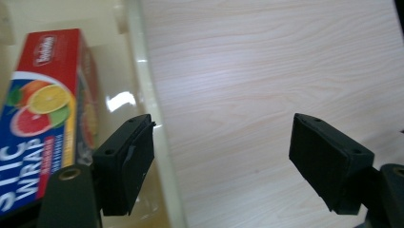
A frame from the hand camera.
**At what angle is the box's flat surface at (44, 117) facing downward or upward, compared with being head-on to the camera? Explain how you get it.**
Normal (right, down, forward): x=0.13, y=-0.60, z=-0.79
Result: 40 degrees up

